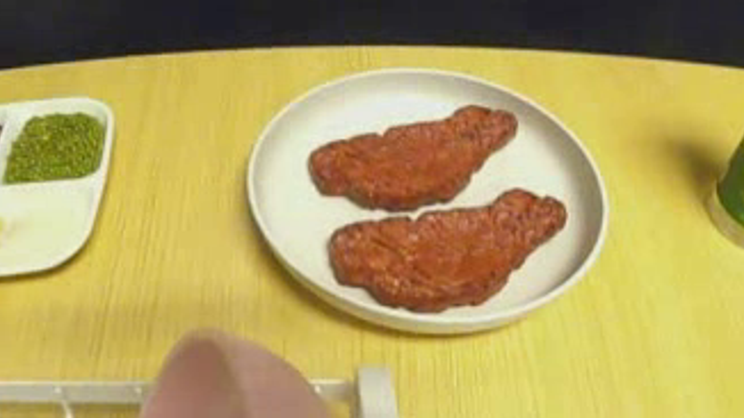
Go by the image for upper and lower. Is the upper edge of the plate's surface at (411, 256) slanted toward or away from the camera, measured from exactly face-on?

away

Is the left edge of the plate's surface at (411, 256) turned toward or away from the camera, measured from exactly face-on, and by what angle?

4° toward

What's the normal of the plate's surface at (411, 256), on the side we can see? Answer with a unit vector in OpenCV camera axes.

[0.01, -0.66, -0.75]

